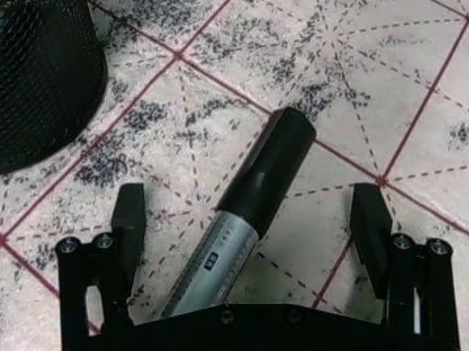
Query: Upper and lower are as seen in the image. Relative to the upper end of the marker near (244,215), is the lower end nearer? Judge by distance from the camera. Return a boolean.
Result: True
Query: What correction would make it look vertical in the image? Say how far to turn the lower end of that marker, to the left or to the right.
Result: Turn it to the right by 30 degrees.
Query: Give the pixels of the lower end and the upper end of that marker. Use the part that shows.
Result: (178,328) and (302,113)
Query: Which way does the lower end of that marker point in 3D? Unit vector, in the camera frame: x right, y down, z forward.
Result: x=-0.51, y=0.80, z=-0.32
